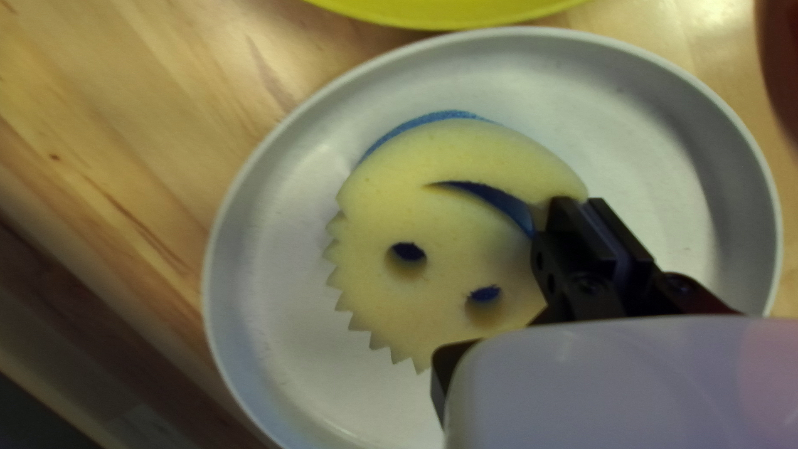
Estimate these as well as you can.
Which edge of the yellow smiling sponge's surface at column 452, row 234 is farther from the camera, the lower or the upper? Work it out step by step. Normal (right, down, forward): [-0.04, 0.45, -0.89]
Result: lower
